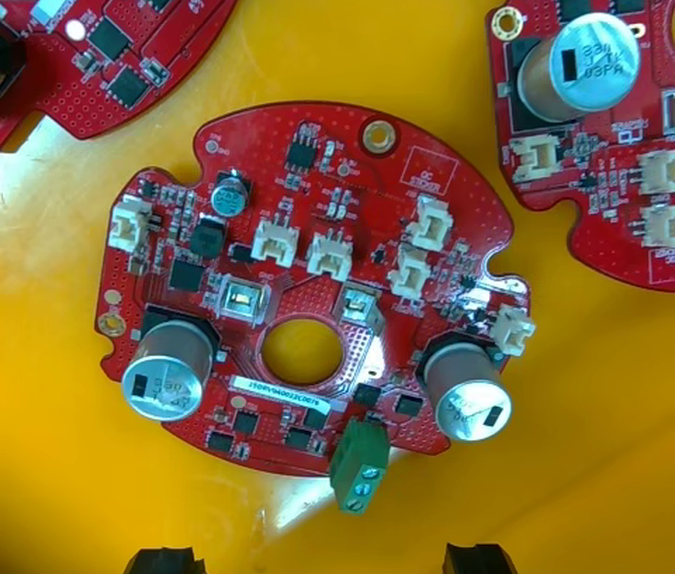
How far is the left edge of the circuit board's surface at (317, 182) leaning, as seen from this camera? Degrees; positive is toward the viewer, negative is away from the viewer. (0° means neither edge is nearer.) 0
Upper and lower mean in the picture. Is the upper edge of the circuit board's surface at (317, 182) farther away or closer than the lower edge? closer
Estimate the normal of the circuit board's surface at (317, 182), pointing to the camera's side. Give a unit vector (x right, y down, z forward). x=0.04, y=0.43, z=-0.90
